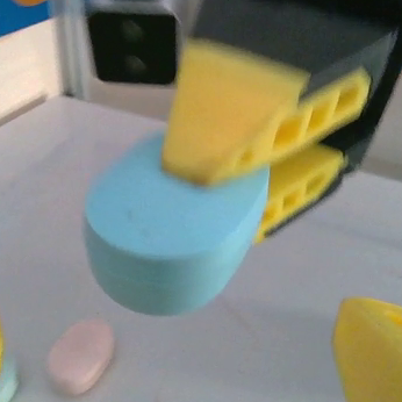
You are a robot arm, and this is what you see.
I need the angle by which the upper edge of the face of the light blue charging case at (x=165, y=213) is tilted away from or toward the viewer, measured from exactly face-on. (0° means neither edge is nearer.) 49 degrees away
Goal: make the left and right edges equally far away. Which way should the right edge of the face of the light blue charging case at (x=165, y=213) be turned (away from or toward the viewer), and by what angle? Turn it 6 degrees toward the viewer
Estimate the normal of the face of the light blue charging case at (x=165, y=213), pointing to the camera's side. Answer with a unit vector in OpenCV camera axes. x=0.11, y=-0.77, z=-0.62
